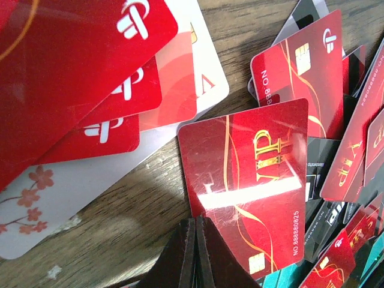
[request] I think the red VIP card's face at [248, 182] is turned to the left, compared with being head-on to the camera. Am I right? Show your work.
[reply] Normal (right, down, forward): [0.30, 0.29, -0.91]
Result: no
